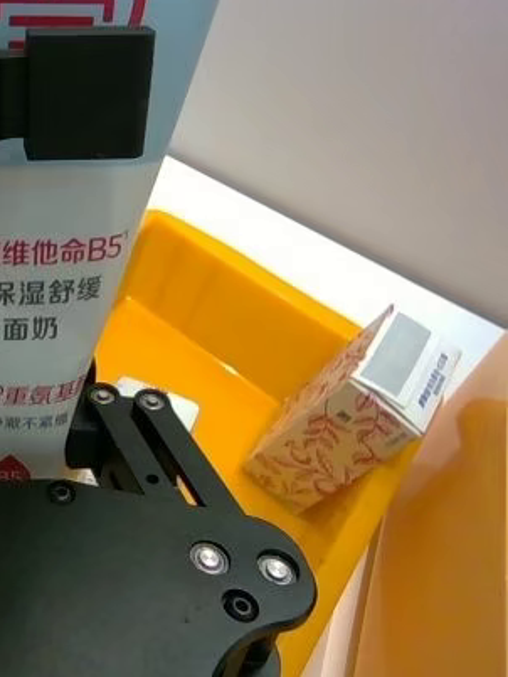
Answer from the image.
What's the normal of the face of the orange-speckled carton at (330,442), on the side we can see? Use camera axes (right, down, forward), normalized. [-0.46, 0.53, -0.71]
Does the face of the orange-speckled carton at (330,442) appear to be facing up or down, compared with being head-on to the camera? down
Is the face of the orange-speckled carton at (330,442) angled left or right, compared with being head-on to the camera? left
